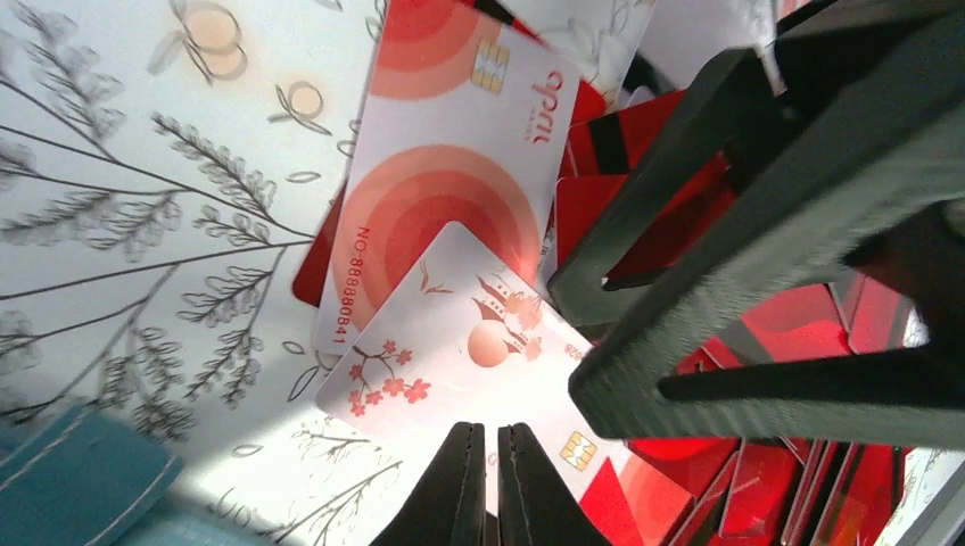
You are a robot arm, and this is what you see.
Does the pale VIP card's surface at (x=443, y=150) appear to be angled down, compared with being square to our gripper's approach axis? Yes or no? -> no
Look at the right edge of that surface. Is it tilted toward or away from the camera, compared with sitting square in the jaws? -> away
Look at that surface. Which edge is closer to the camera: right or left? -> left
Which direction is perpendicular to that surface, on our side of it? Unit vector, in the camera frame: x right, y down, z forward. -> [0.45, 0.10, -0.89]
